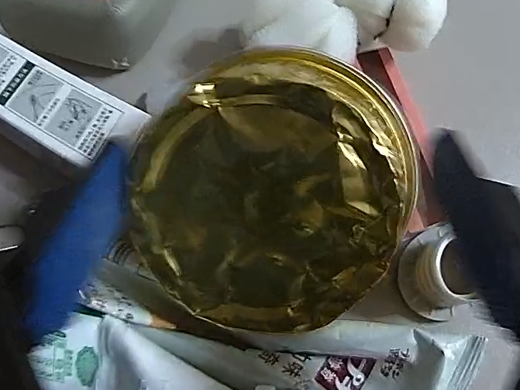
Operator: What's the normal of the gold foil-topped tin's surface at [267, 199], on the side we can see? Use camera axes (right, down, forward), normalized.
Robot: [-0.18, 0.25, -0.95]
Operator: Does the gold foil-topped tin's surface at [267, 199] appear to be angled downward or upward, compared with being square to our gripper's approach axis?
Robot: Up
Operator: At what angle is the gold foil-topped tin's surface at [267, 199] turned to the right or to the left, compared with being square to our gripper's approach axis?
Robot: Left by 9°
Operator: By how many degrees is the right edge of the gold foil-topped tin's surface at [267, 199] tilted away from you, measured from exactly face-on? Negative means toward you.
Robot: -9
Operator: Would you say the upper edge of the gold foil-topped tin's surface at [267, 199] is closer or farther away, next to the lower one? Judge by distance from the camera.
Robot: Closer
